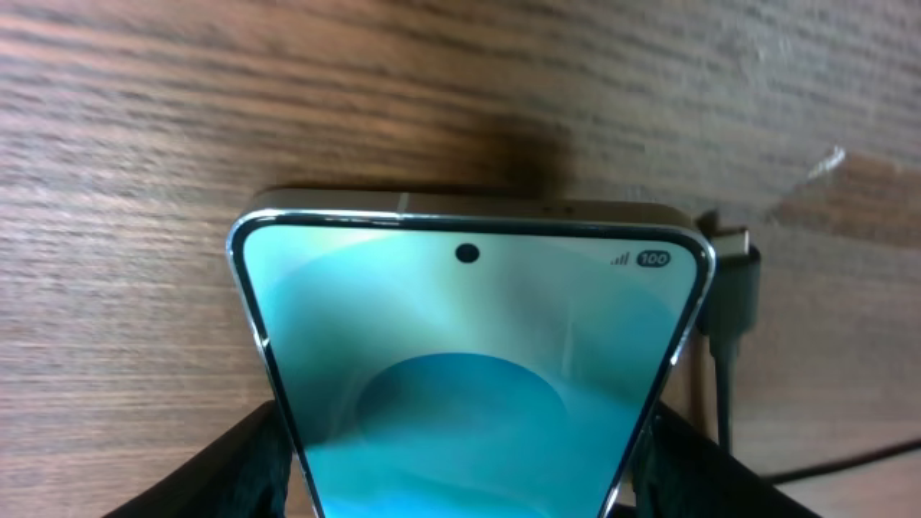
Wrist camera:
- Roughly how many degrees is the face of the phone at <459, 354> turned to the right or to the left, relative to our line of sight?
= to the left by 3°
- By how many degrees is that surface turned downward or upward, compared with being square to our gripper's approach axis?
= downward by 9°
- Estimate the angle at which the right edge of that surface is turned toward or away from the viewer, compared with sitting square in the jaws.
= toward the viewer by 2°
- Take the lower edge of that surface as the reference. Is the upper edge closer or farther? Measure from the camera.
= closer
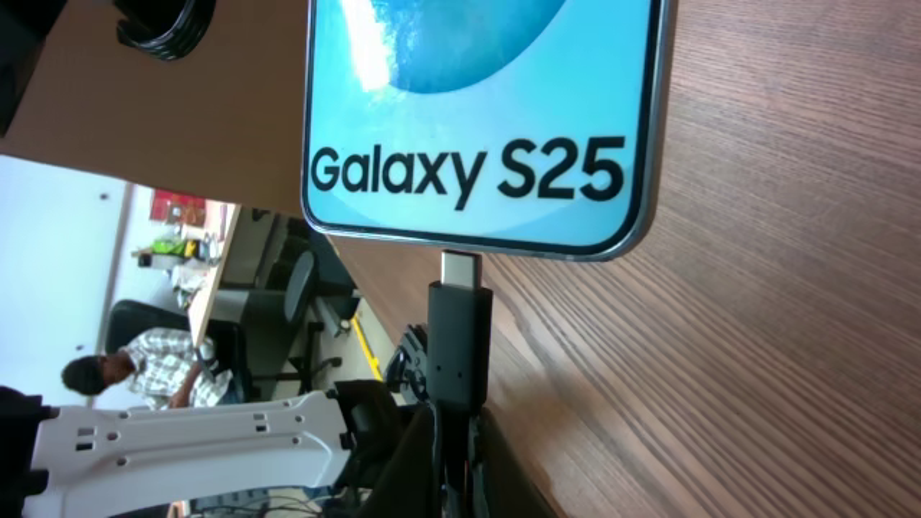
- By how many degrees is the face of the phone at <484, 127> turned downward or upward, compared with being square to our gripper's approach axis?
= upward by 24°
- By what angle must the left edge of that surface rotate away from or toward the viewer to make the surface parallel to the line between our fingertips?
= turn it toward the viewer by 32°
